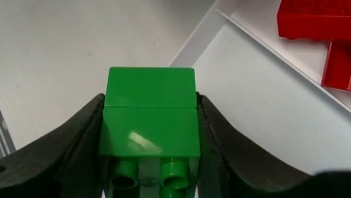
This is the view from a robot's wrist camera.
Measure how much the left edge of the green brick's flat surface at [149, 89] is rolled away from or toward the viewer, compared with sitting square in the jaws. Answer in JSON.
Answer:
{"direction": "none", "degrees": 0}
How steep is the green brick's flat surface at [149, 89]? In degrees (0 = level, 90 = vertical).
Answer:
46°
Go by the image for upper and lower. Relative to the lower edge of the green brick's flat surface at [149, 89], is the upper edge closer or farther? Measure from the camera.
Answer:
farther
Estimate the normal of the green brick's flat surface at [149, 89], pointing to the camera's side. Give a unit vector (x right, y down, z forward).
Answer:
(0.02, -0.65, -0.76)
